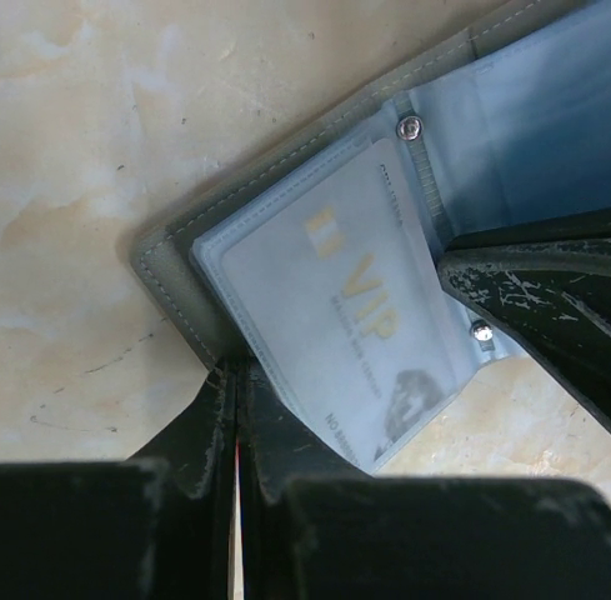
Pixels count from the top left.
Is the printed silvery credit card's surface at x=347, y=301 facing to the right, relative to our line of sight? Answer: Yes.
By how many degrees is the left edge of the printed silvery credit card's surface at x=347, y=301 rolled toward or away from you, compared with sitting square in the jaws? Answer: 23 degrees toward me.
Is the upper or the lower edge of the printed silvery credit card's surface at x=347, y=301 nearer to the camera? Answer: The upper edge.
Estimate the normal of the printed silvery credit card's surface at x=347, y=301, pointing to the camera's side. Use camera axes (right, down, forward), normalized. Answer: x=0.50, y=0.25, z=-0.83
